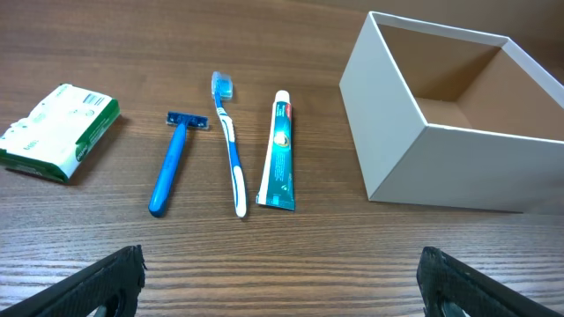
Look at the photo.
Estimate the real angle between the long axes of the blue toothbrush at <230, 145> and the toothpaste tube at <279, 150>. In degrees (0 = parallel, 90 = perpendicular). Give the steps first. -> Ends: lower <245, 217>; upper <216, 71>
Axis, upper to lower (right, down, forward): (0.25, 0.76, -0.59)
Other ends: upper <283, 91>; lower <275, 208>
Other axis, lower to upper: (0.05, -0.84, 0.53)
Result: 18 degrees
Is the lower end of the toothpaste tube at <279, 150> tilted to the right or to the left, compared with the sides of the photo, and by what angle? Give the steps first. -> Ends: lower <275, 208>; upper <283, 91>
Result: to the left by 4 degrees
